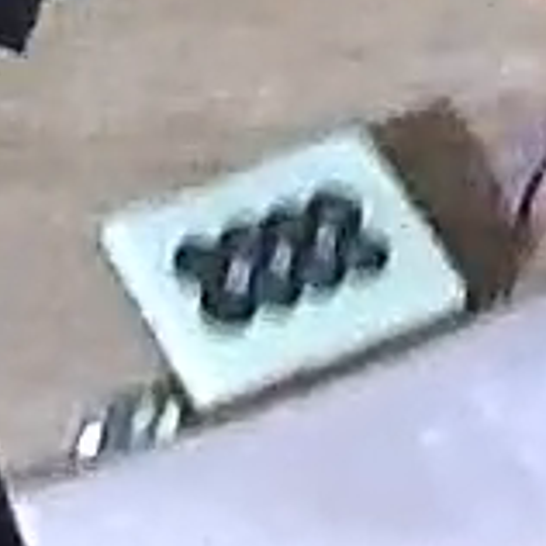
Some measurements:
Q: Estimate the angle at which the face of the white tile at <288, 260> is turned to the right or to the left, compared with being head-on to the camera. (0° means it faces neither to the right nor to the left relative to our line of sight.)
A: 0°.
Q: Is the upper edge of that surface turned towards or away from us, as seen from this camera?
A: Away from us.
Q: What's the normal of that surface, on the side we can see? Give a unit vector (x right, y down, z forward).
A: x=0.00, y=-0.27, z=-0.96
